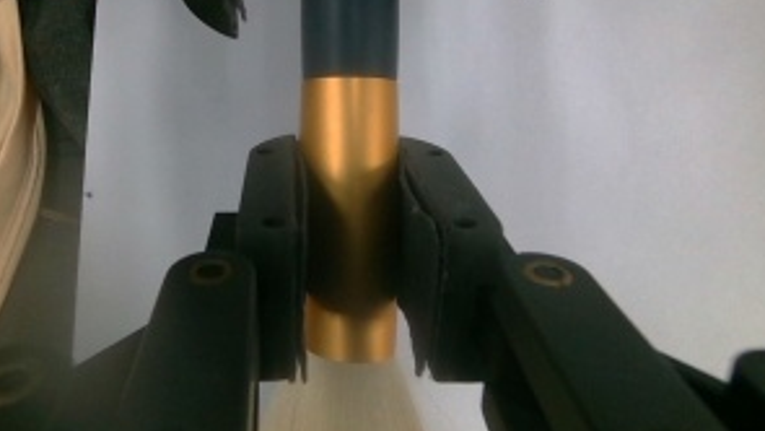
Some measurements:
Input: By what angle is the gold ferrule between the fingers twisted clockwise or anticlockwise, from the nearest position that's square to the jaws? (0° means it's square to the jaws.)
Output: clockwise by 1°
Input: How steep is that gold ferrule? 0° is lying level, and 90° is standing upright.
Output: 9°
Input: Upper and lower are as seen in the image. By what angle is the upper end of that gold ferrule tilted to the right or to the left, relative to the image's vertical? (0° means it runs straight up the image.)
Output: to the right by 1°
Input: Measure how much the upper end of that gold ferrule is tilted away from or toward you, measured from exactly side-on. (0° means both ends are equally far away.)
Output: toward me by 9°
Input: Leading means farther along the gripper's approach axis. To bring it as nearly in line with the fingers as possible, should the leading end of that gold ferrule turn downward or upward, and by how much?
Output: turn it downward by 74°
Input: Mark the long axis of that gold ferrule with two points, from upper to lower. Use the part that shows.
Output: (354,79) and (348,362)
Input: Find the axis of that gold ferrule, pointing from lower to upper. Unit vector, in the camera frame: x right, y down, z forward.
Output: x=0.03, y=-0.99, z=-0.15
